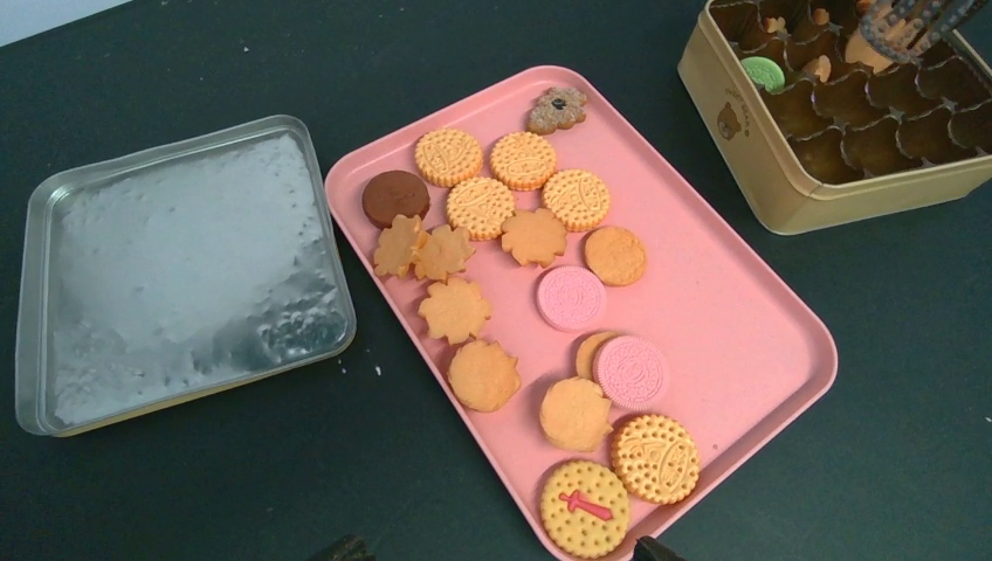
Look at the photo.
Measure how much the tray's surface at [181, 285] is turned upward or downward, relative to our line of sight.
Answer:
27 degrees up
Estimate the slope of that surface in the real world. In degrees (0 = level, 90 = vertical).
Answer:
1 degree
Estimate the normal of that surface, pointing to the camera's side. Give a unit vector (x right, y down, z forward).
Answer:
(0.02, -0.41, -0.91)
